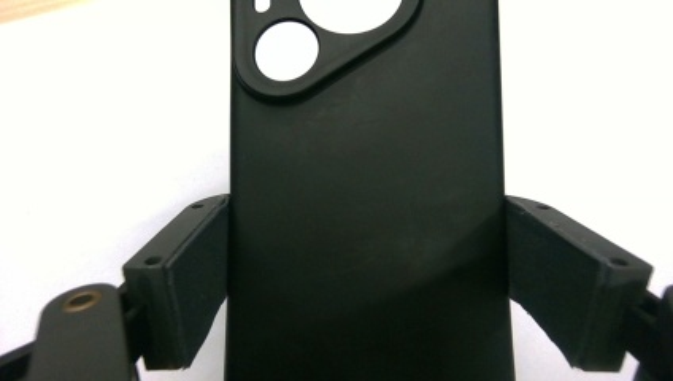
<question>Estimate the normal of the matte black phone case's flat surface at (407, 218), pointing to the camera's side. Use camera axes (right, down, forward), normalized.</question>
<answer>[0.09, 0.05, -0.99]</answer>
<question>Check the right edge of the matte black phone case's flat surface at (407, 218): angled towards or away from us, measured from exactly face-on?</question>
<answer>Away</answer>
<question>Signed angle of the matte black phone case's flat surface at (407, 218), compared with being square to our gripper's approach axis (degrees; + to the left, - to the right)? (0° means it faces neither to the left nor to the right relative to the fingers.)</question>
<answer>-6</answer>
